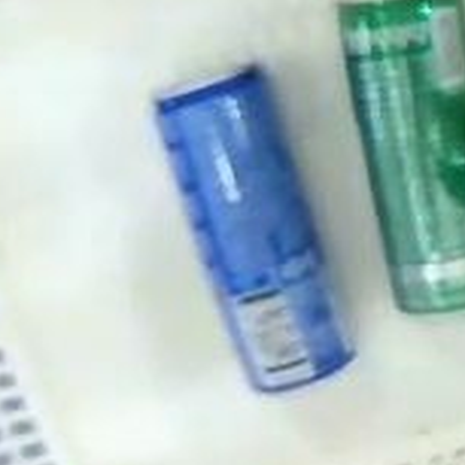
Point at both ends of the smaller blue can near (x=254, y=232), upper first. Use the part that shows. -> (x=202, y=80) and (x=312, y=381)
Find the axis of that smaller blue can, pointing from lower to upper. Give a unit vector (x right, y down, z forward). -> [-0.35, -0.93, -0.14]
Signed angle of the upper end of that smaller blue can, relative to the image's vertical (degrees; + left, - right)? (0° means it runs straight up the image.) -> 20
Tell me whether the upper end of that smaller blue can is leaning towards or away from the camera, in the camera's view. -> Towards the camera
